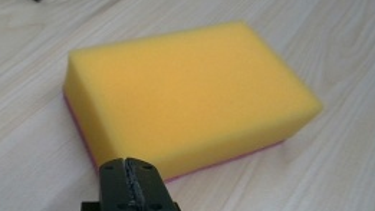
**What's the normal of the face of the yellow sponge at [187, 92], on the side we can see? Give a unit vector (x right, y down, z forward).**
[0.34, -0.61, -0.72]

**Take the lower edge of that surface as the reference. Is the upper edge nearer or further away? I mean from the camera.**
further away

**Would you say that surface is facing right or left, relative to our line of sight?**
right

